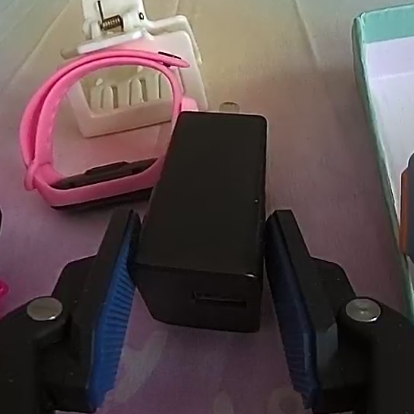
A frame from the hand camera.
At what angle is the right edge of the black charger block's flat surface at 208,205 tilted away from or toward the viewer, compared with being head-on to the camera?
toward by 4 deg
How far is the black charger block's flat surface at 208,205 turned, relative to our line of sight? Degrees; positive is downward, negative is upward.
-34
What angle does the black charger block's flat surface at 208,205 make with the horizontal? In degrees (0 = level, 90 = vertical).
9 deg
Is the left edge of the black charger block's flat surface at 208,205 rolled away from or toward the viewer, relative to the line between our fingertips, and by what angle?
away by 5 deg
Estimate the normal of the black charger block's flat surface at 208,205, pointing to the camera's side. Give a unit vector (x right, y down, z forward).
[-0.07, -0.56, -0.83]
